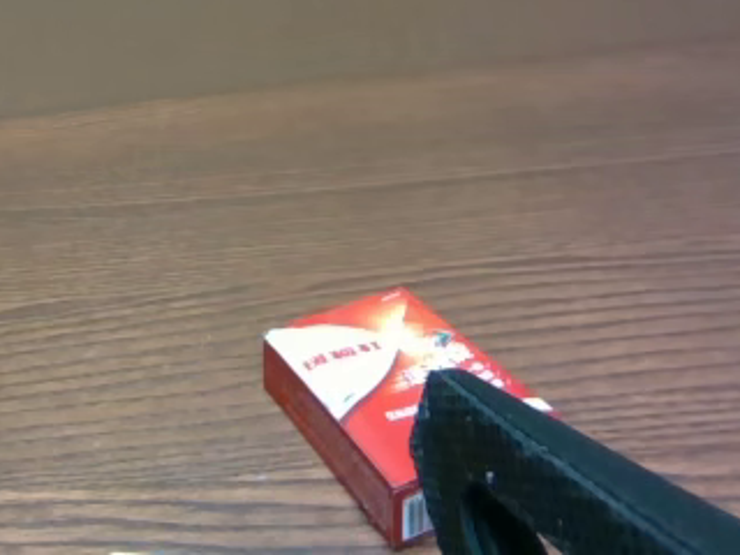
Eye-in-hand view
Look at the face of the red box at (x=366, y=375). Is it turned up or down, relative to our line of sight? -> up
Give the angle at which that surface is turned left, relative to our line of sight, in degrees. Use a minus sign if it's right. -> -7
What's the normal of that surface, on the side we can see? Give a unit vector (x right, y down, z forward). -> [0.07, -0.79, -0.60]
